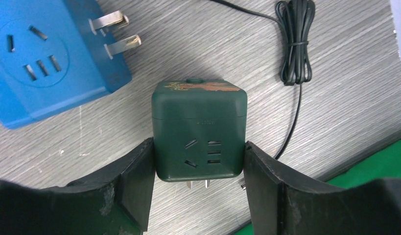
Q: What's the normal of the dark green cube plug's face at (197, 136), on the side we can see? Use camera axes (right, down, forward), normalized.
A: [0.08, 0.25, -0.96]
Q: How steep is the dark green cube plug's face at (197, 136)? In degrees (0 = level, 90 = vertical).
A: 2°
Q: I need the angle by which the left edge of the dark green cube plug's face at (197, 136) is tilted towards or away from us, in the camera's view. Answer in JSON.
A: {"direction": "towards", "degrees": 4}
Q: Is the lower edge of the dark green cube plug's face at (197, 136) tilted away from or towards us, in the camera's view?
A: away
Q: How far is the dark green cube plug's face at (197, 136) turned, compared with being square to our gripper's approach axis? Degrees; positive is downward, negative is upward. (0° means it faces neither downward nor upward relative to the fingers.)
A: -35
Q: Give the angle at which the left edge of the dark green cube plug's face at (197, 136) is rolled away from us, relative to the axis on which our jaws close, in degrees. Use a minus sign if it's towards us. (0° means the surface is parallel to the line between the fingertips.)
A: -6
